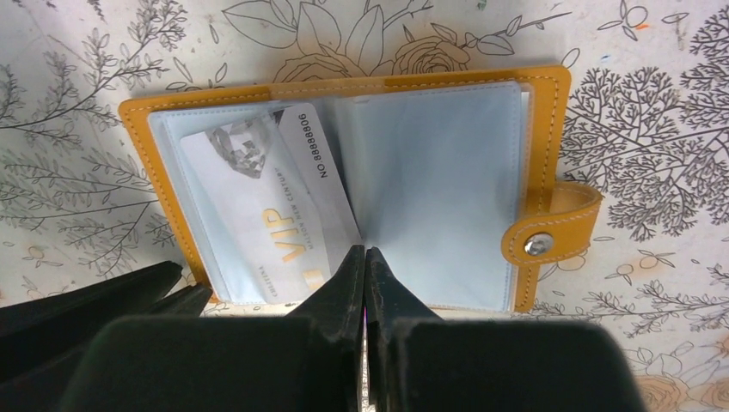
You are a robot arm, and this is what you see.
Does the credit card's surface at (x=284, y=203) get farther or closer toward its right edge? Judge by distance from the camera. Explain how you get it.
Normal (right, down, forward): x=-0.09, y=0.49, z=-0.87
Result: closer
